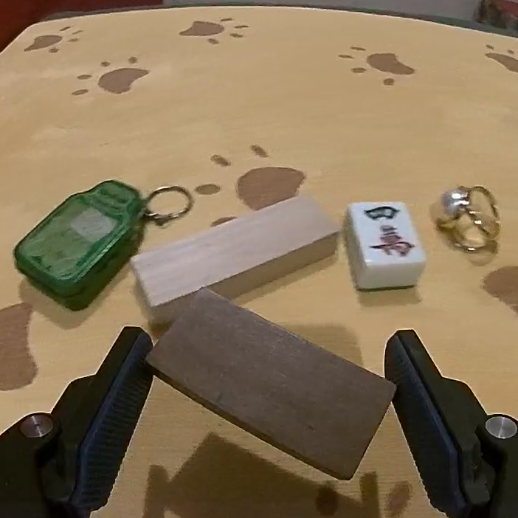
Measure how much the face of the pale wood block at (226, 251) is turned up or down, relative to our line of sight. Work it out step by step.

Normal (right, down, forward): x=0.02, y=-0.63, z=-0.77
Result: up by 40°

